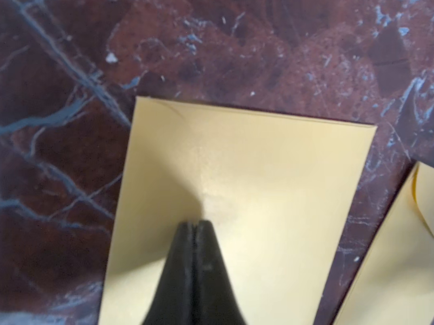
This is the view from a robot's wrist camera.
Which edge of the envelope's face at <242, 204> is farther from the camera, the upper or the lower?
lower
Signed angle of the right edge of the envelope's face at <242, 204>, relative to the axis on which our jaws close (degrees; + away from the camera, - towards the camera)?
21
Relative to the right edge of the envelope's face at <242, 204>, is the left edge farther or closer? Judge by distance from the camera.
closer
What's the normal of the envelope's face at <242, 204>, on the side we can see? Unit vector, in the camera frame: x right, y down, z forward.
[0.42, 0.47, -0.77]
